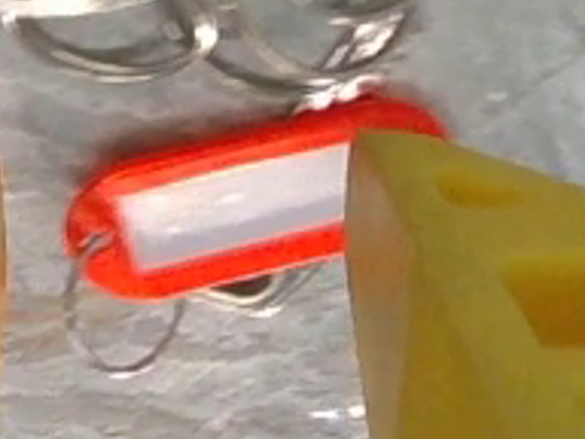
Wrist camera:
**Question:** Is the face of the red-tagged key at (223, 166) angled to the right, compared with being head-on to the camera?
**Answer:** Yes

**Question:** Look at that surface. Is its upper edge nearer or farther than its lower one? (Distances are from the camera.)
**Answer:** Nearer

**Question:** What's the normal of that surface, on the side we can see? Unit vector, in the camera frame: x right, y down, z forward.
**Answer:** (0.22, 0.73, -0.64)

